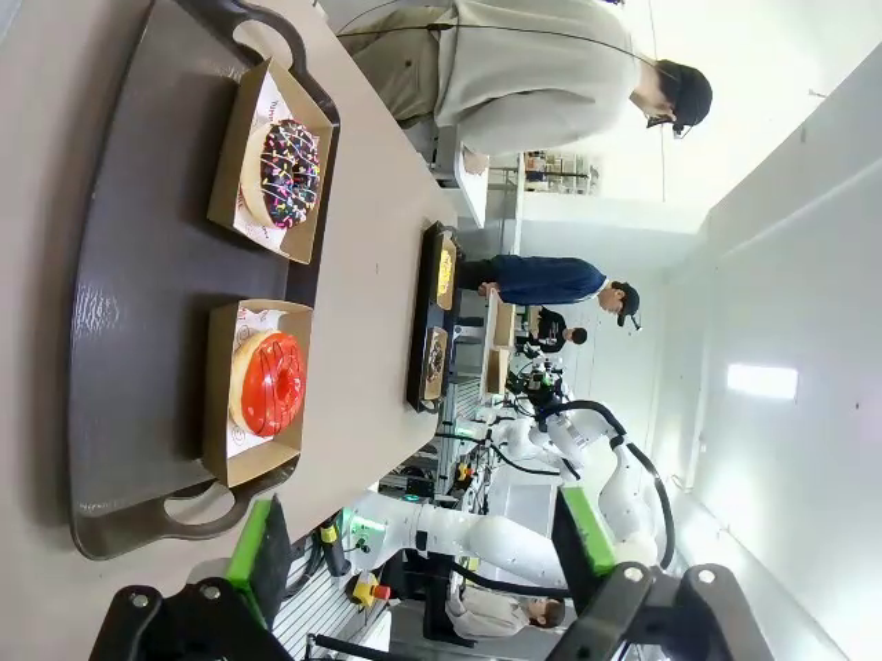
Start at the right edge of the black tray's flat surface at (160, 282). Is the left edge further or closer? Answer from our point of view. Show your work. Normal (right, down, forward): x=0.97, y=0.09, z=-0.22
Result: closer
